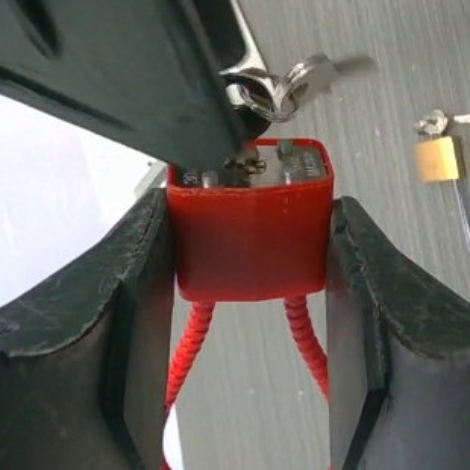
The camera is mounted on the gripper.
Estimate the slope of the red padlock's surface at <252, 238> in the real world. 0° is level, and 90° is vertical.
57°
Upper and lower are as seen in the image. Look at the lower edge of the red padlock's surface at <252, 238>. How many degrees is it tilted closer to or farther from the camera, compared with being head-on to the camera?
farther by 35°
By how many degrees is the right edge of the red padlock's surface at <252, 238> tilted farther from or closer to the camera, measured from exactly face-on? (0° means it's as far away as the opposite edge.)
farther by 2°
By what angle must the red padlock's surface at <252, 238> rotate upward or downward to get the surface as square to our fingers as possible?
turn it down by 24°
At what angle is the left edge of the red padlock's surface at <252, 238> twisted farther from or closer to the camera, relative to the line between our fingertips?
closer by 2°
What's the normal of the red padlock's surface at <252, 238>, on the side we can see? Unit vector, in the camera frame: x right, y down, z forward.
(0.01, 0.57, -0.82)
